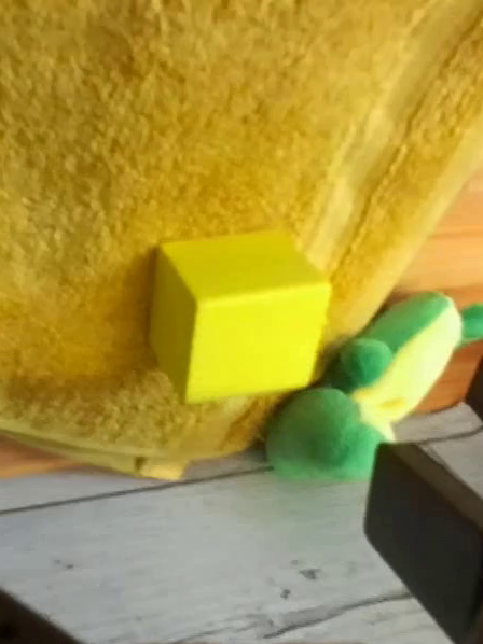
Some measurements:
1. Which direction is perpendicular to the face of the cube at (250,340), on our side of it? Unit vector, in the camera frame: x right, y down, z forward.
x=0.41, y=0.50, z=-0.76
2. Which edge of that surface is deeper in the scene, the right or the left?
Right
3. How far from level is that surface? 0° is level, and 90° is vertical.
1 degree
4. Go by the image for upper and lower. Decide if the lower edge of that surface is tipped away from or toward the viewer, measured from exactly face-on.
Away
